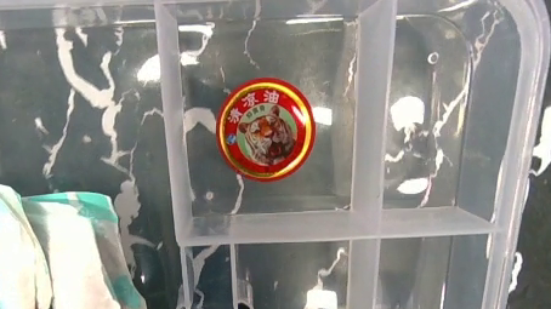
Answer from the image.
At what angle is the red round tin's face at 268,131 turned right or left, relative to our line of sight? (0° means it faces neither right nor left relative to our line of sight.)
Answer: 3 deg left
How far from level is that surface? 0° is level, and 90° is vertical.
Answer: 8 deg
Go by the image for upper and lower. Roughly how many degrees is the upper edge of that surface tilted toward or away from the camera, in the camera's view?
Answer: 3 deg away
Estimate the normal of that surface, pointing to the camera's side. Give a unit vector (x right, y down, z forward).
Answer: x=-0.03, y=-0.01, z=-1.00
